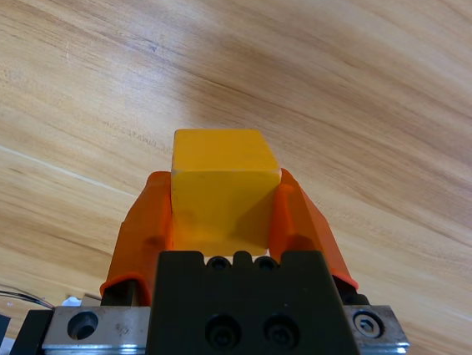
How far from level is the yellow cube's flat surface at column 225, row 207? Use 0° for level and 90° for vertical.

4°

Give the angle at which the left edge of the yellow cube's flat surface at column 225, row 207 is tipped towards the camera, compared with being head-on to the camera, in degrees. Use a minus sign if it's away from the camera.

7

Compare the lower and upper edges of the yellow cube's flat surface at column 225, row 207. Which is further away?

lower

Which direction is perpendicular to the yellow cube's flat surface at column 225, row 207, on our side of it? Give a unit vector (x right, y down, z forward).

[0.13, 0.53, -0.84]

